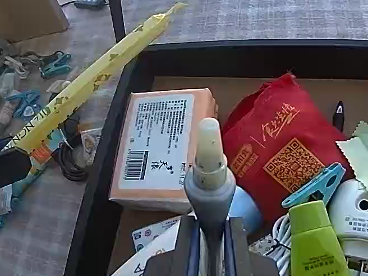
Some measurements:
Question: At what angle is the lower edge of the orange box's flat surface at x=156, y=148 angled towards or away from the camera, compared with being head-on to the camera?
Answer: Towards by 26 degrees

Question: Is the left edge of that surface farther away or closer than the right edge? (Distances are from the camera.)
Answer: Farther away

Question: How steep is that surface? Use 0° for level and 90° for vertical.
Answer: 0 degrees

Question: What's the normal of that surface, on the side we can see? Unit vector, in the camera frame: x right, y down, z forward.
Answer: [-0.33, -0.43, -0.84]

